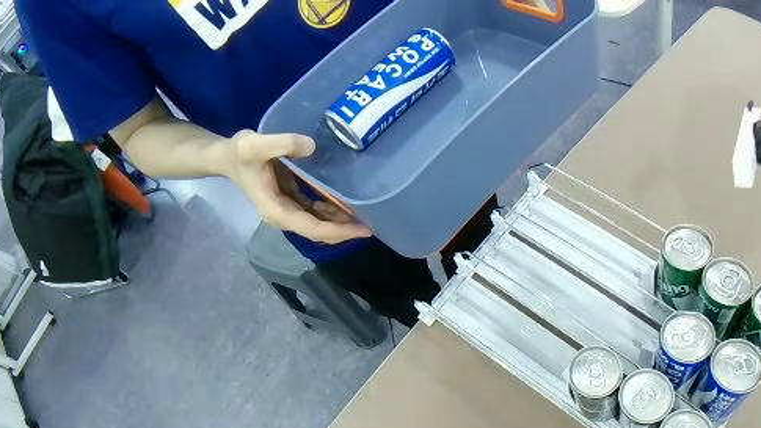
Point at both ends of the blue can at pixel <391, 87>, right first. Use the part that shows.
<447, 41> and <336, 136>
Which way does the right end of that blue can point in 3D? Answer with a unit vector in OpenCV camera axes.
(0.69, -0.70, 0.19)
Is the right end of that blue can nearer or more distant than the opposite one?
more distant
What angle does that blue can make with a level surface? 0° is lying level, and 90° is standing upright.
3 degrees
